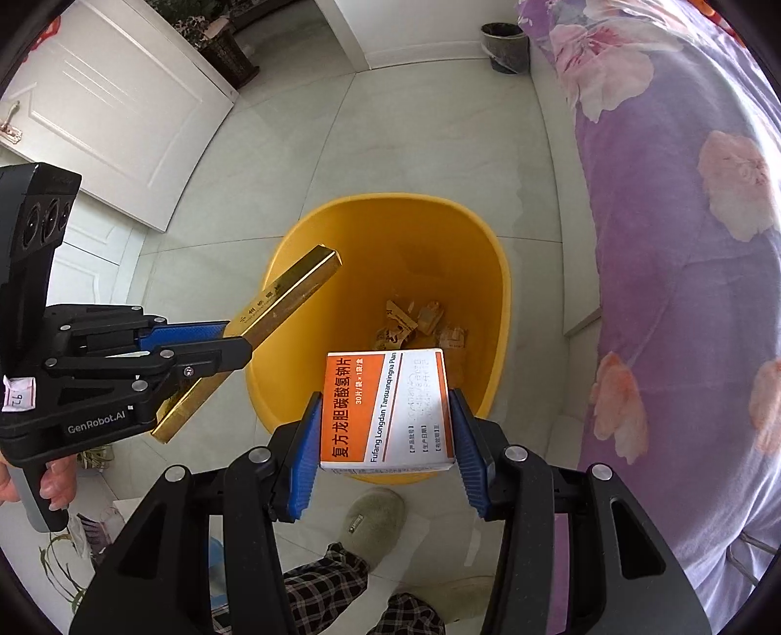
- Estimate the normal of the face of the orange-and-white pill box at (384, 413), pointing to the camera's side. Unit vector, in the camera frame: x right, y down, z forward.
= (-0.02, -0.62, -0.78)
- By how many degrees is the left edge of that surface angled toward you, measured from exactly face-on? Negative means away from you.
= -2
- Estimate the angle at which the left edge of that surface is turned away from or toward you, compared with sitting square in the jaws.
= 1 deg away
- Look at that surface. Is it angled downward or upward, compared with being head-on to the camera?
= up
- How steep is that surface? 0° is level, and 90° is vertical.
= 29 deg
